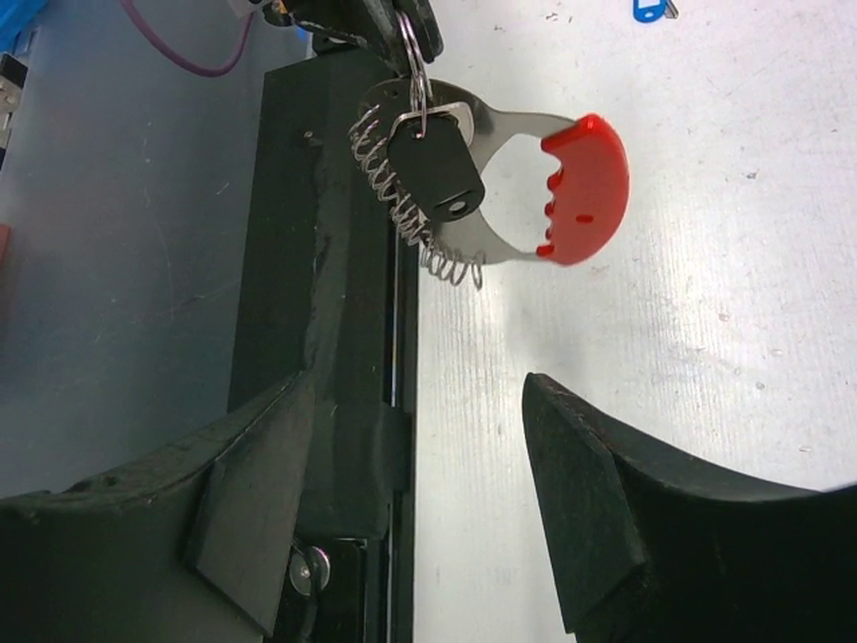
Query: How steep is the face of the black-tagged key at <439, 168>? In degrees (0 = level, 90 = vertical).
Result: 74 degrees
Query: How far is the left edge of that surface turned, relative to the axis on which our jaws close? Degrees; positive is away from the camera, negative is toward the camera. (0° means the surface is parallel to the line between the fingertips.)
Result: -7
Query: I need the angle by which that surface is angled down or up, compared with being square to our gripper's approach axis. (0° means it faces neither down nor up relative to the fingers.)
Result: down by 4 degrees
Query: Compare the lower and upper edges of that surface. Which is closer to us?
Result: upper
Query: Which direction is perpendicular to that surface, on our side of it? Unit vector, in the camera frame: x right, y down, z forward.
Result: x=0.13, y=0.80, z=-0.59
